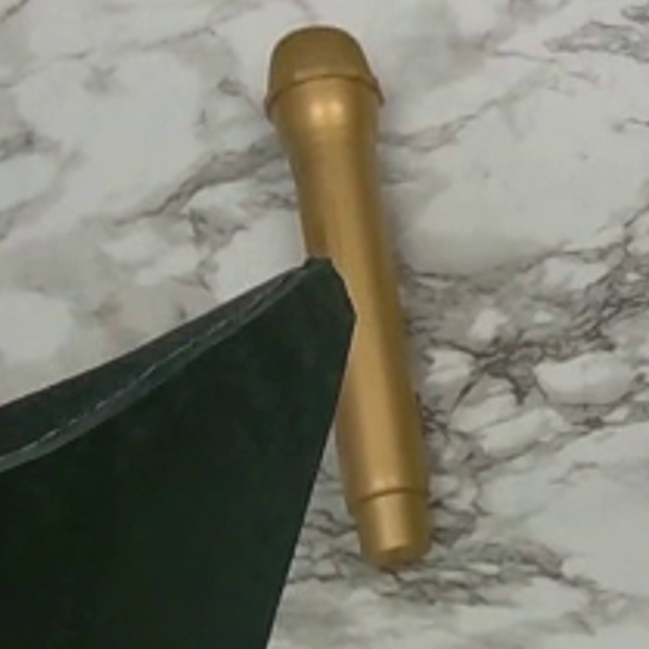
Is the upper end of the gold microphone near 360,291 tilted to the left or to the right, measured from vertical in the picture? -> Left
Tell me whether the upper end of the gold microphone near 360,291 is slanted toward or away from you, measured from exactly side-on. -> Away
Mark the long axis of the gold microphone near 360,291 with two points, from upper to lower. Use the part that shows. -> 315,27 and 407,562
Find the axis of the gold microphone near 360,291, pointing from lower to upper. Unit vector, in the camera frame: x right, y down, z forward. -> (-0.15, -0.91, 0.39)
